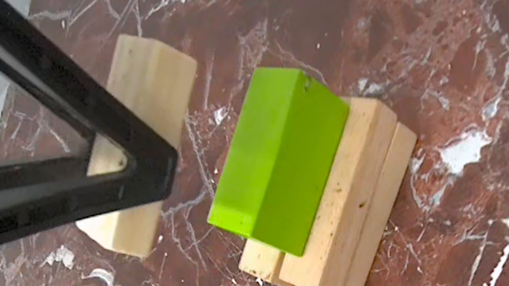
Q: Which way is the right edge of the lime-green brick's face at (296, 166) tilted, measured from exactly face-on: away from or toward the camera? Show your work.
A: Normal (right, down, forward): [0.58, 0.08, -0.81]
Result: away
